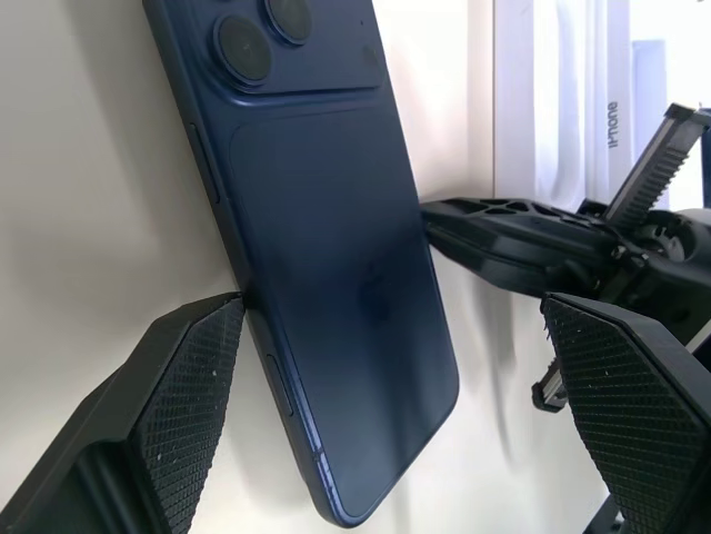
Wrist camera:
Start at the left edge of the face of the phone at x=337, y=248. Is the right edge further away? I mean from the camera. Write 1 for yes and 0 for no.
1
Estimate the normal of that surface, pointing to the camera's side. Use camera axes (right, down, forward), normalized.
(0.75, -0.02, -0.66)
